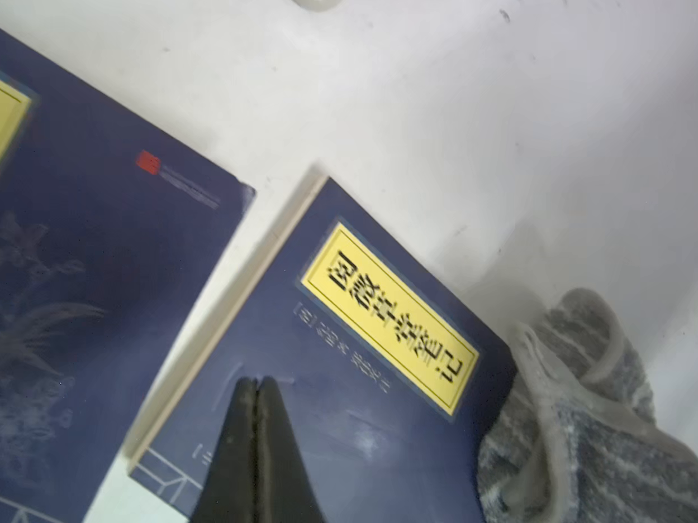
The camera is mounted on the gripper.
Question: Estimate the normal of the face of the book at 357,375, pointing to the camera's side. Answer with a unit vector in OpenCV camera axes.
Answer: (0.50, 0.04, -0.86)

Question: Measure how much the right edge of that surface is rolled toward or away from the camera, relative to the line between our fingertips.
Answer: 18° away.

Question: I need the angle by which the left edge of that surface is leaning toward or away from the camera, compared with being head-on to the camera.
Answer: 32° toward.

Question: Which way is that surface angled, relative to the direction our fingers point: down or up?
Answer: Up.

